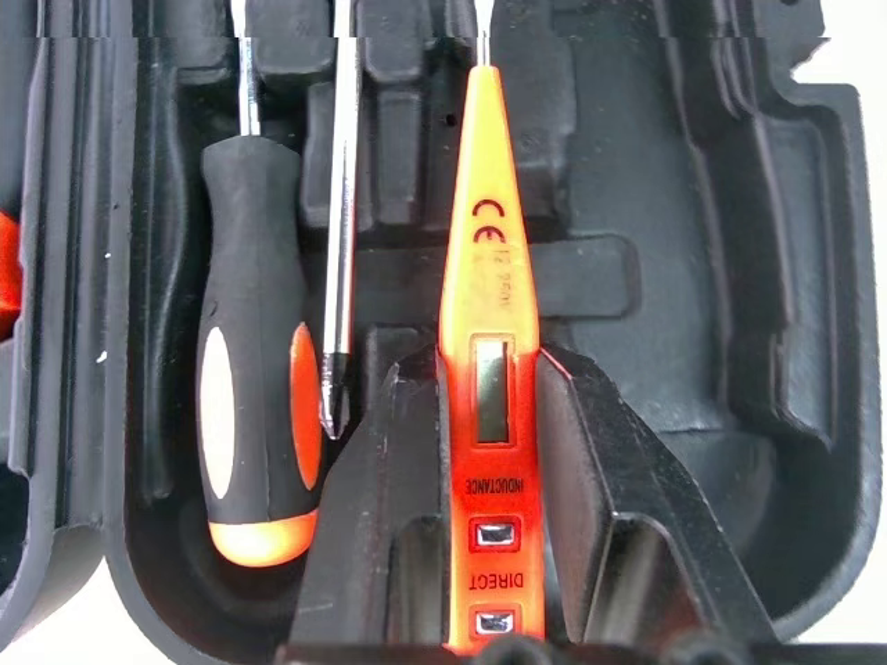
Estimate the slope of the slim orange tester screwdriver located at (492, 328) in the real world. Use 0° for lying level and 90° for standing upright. 0 degrees
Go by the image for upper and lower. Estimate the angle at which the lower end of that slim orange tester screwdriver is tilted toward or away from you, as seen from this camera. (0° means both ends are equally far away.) 11 degrees toward
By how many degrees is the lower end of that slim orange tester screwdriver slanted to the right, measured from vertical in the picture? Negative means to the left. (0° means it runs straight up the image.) 2
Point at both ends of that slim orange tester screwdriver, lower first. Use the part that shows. (500, 654) and (481, 0)
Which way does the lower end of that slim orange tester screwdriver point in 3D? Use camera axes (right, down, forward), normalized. [0.02, 0.99, -0.13]
